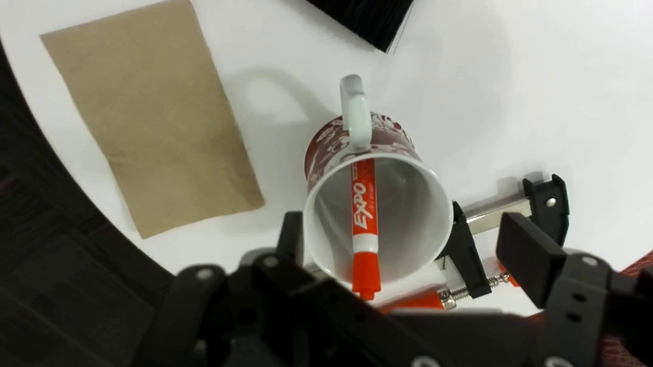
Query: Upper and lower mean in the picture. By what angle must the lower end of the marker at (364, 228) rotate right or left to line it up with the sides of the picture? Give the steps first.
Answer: Ends: lower (367, 300); upper (362, 159)
Result: turn it 2° left
